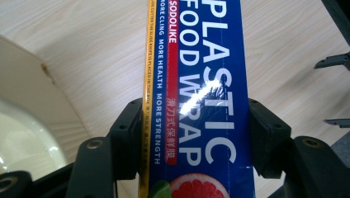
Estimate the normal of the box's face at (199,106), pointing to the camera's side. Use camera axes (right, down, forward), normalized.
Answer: x=0.07, y=-0.24, z=-0.97
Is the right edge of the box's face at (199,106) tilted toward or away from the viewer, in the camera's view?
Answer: away from the viewer
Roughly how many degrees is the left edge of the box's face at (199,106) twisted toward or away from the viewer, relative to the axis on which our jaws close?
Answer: 4 degrees toward the viewer
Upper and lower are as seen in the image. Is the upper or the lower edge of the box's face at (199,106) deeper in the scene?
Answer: the upper edge
